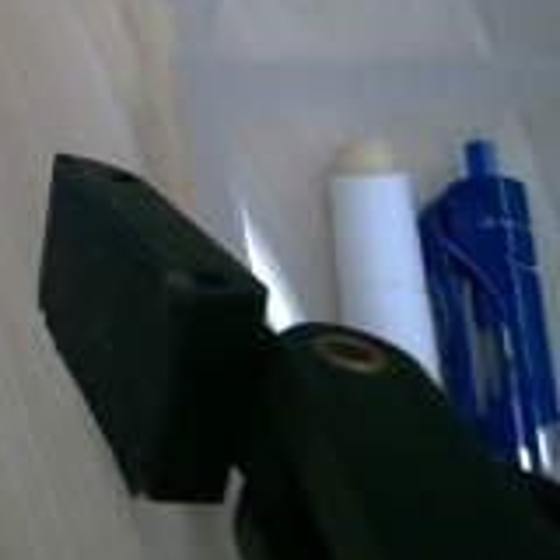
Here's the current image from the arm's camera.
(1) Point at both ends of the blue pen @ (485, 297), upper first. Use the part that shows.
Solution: (471, 141) and (501, 463)
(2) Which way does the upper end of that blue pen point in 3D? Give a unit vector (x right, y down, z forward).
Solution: x=0.04, y=-0.97, z=0.26
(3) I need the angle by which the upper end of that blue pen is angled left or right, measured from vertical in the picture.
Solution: left by 5°
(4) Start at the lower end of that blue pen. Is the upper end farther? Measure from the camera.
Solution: yes
